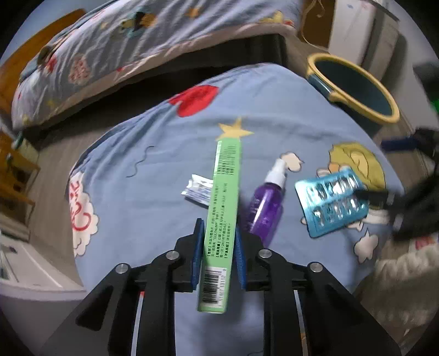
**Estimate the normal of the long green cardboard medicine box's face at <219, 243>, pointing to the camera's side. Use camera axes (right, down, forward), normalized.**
x=0.03, y=-0.40, z=-0.91

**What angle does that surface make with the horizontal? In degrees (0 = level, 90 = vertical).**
8 degrees

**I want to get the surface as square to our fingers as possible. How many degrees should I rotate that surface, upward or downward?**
turn it 38 degrees down

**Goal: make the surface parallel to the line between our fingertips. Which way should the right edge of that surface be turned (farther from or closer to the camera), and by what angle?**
turn it 1 degree closer to the camera

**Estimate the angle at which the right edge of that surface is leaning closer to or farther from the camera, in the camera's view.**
2 degrees farther

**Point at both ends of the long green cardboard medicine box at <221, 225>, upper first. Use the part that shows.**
<230, 135> and <212, 313>

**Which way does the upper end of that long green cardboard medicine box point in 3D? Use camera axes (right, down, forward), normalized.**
x=0.10, y=-0.91, z=0.40

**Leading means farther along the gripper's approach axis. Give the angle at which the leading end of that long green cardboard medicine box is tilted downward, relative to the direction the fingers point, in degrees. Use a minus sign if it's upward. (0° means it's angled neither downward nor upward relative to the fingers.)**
-52

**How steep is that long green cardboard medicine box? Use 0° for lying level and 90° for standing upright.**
1 degree

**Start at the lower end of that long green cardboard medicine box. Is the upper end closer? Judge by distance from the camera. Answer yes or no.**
no

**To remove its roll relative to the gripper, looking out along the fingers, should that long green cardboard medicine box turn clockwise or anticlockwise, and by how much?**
turn it 7 degrees anticlockwise

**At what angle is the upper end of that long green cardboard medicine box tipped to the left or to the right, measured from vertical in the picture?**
6 degrees right

